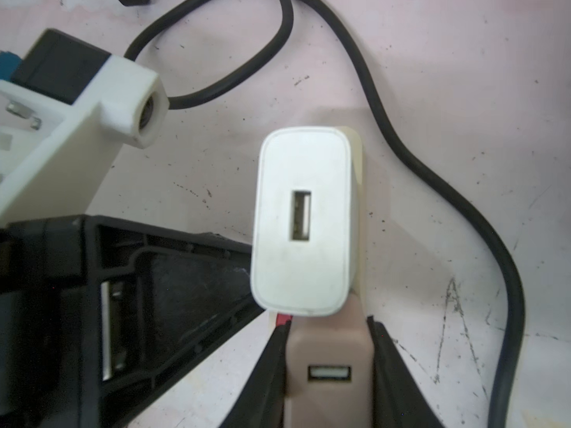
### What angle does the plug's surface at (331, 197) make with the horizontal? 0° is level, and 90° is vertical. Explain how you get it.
Normal (right, down, forward): [-0.32, -0.08, -0.95]
Up: [-0.34, -0.07, -0.94]
Result: 1 degree

